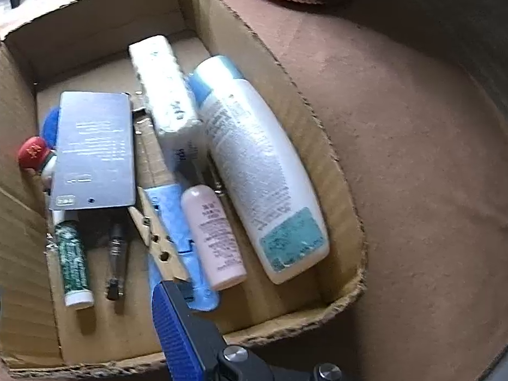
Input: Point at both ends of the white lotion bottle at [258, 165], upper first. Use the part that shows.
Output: [202, 62] and [300, 274]
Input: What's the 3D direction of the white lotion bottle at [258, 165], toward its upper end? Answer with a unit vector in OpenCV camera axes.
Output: (-0.37, -0.85, 0.38)
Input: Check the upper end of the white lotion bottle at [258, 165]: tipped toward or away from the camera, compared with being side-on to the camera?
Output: away
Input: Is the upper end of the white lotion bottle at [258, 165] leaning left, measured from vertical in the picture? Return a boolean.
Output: true
